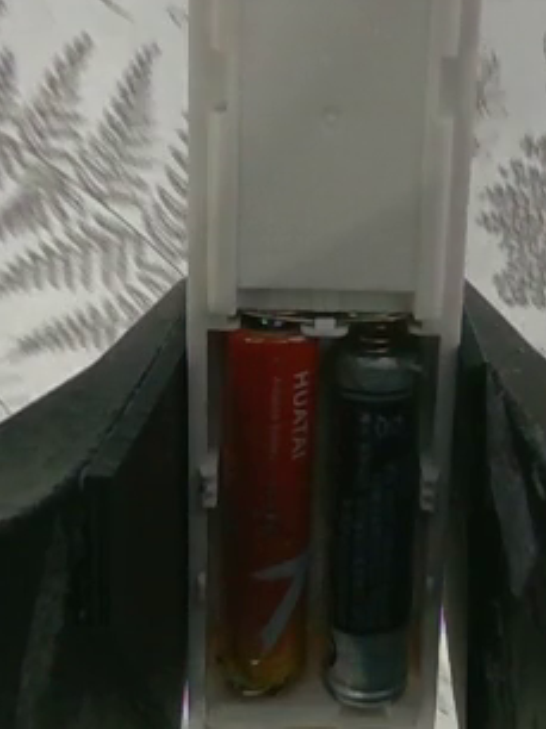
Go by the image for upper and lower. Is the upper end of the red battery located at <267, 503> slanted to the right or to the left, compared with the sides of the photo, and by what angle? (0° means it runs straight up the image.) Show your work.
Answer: Ends: upper <273, 329>; lower <261, 694>
Result: 2° right.
